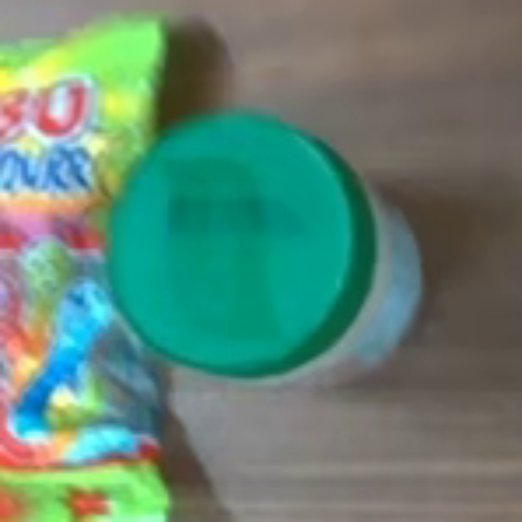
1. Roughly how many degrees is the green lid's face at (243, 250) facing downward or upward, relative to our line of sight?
9 deg up.
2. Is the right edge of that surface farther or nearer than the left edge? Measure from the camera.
Nearer.
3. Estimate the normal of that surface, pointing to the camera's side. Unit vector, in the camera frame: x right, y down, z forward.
x=-0.30, y=-0.15, z=-0.94
